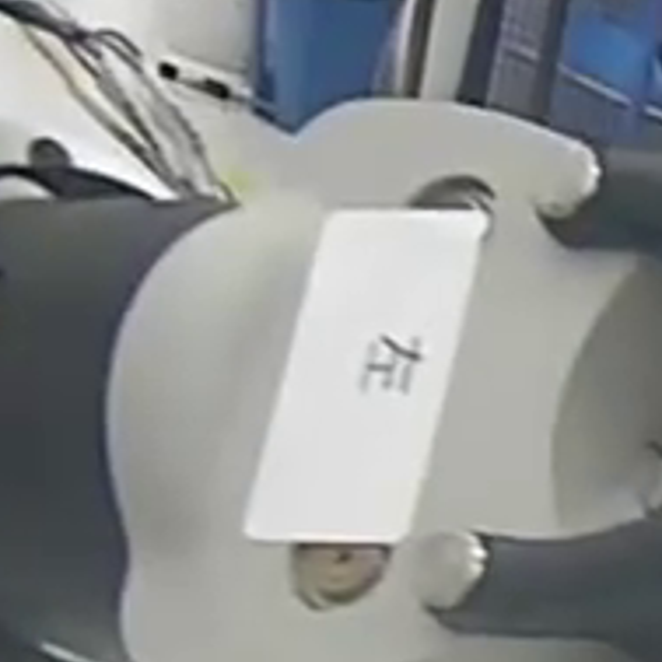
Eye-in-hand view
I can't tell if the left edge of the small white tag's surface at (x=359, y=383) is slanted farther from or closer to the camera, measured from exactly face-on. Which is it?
Farther from the camera
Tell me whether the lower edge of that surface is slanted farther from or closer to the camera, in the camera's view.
Closer to the camera
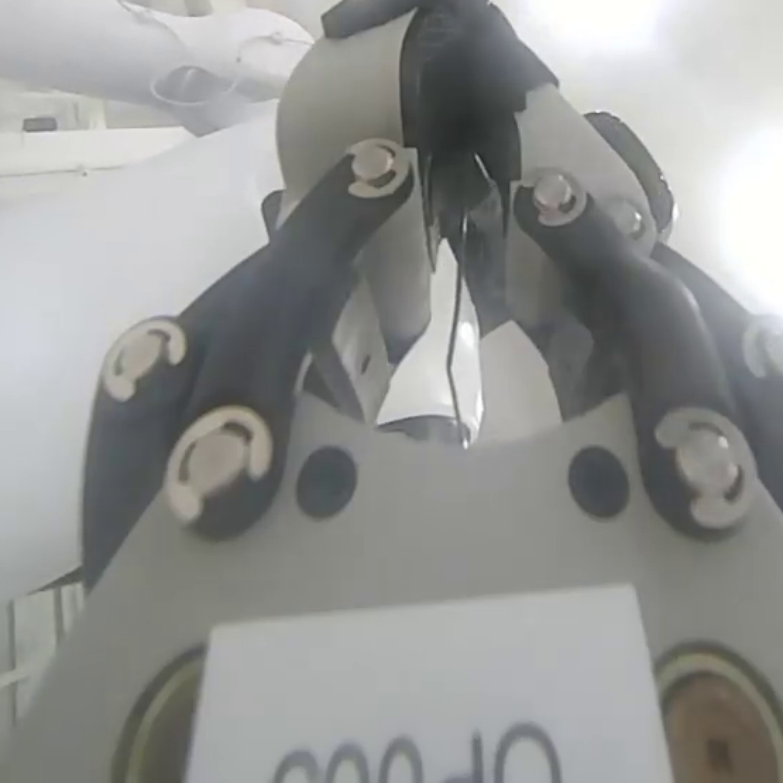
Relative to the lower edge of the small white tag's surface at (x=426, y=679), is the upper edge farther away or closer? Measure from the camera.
Farther away
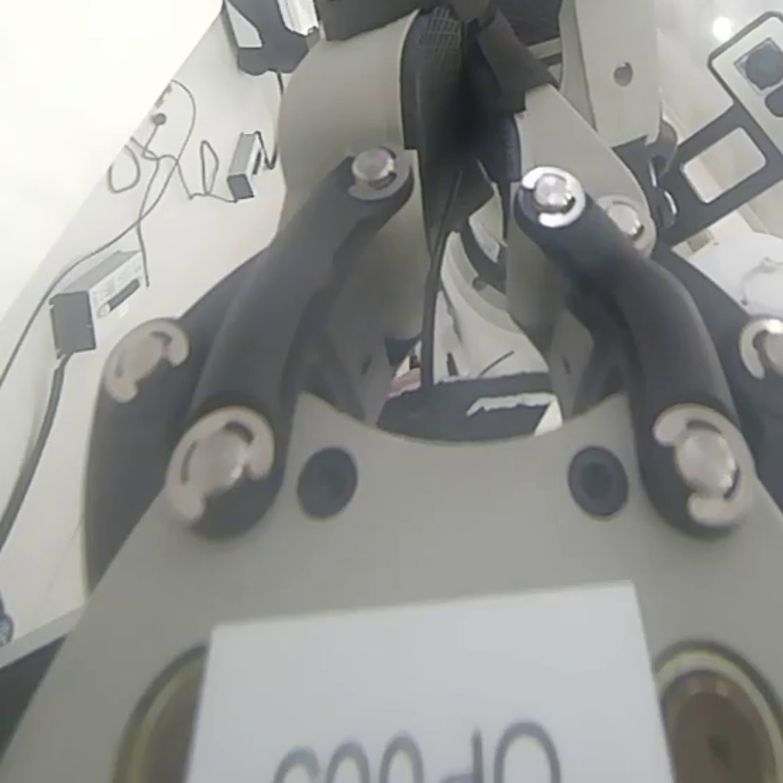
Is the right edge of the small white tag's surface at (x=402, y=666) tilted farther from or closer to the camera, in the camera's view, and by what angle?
4° closer to the camera
